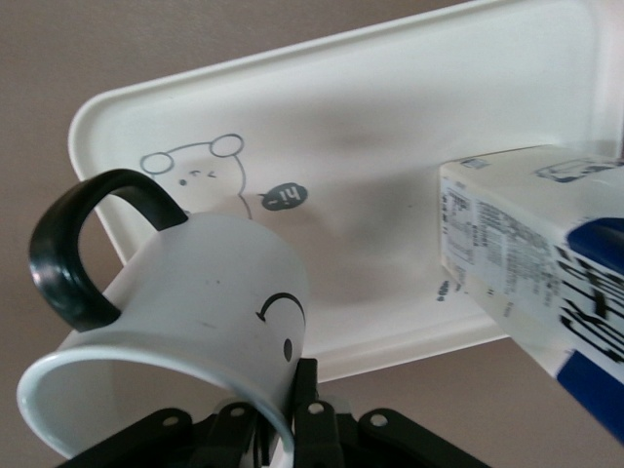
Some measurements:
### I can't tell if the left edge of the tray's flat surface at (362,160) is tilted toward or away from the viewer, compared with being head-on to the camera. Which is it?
Toward

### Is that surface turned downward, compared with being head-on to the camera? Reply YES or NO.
YES

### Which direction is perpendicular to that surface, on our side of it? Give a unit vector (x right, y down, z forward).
(0.07, 0.40, -0.91)

